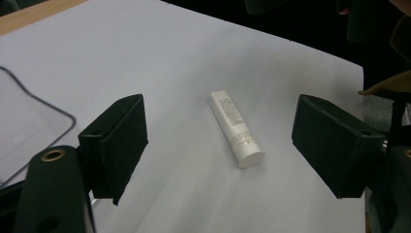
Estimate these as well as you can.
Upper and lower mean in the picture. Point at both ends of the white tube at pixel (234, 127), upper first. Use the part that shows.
(215, 91) and (254, 164)
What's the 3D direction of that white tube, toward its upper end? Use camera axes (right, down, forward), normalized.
x=-0.31, y=-0.71, z=0.63
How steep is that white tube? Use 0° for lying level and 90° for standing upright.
3 deg
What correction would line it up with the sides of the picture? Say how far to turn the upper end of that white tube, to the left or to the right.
turn it to the right by 28 deg
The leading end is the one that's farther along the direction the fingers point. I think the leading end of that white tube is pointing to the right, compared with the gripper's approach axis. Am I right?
no
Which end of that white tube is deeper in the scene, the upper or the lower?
the upper end
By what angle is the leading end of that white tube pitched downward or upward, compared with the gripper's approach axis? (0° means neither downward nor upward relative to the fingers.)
upward by 31 deg
